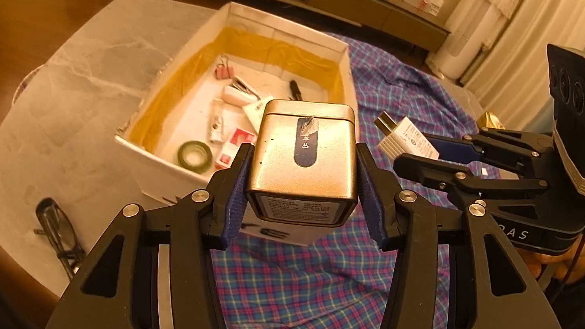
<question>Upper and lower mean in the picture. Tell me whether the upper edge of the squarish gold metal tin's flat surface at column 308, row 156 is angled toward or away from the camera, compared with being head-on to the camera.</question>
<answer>away from the camera</answer>
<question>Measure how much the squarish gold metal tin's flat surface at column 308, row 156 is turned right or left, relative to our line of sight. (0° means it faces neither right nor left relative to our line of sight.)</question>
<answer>5 deg right</answer>
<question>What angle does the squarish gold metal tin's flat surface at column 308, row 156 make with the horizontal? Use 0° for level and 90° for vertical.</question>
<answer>16 deg</answer>
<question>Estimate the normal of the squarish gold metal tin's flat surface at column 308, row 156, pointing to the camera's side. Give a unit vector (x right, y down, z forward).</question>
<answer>x=0.02, y=-0.45, z=-0.89</answer>
